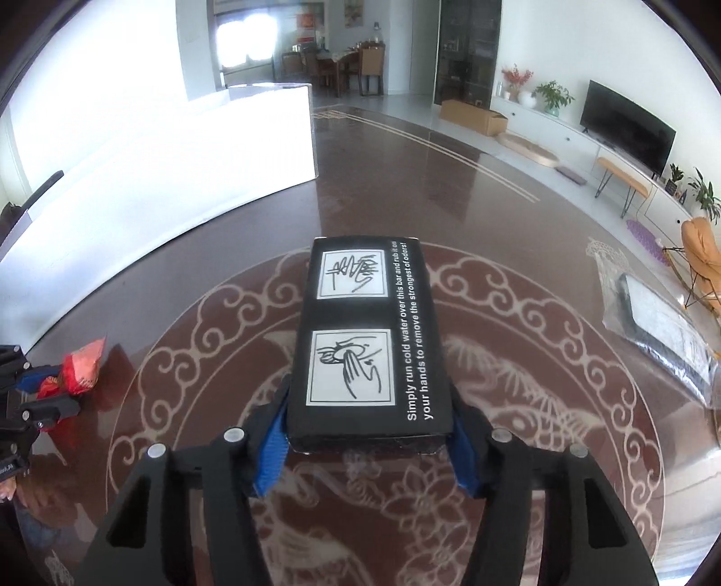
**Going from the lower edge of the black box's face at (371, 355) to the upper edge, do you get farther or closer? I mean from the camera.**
farther

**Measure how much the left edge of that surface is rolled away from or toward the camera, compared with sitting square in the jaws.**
0°

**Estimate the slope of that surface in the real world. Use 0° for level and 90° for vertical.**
1°

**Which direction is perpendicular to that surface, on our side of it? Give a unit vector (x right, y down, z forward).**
(-0.02, -0.67, -0.75)

